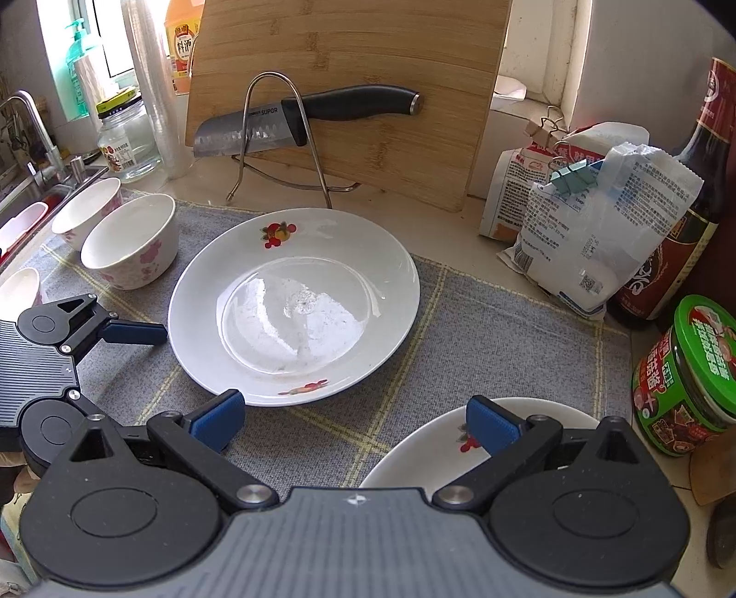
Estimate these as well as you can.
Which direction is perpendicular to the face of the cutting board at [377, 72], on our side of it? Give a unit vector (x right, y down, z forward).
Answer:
x=-0.46, y=0.36, z=-0.81
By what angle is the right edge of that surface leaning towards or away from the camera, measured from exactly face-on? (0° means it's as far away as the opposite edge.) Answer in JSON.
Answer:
{"direction": "towards", "degrees": 27}
